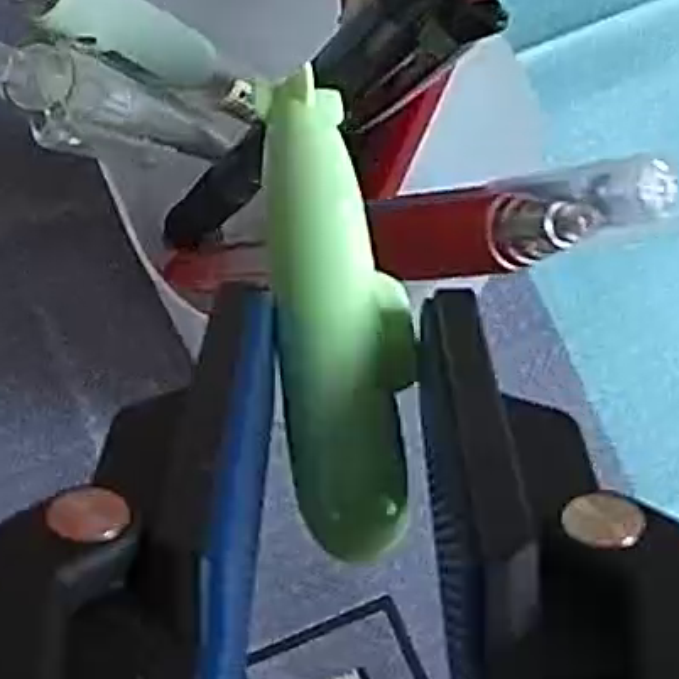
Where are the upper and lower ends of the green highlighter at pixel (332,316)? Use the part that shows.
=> (290,69) and (376,560)
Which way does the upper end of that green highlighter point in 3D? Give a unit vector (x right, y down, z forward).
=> [-0.16, -0.90, 0.40]
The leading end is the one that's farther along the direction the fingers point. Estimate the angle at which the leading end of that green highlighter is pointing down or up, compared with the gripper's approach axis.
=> 35 degrees up
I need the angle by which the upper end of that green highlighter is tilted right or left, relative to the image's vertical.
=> 10 degrees left
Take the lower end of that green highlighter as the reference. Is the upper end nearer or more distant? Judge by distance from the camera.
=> More distant
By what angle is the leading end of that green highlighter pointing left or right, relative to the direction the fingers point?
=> 11 degrees left
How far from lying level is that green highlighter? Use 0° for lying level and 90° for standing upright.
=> 11 degrees
